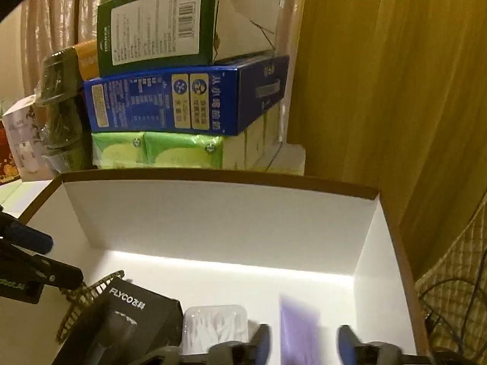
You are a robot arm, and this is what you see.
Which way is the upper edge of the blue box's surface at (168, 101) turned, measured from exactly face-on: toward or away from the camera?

Toward the camera.

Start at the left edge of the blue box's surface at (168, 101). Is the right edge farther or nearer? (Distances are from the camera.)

Nearer.

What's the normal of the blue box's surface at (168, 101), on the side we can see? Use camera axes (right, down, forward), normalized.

[-0.36, 0.48, -0.80]

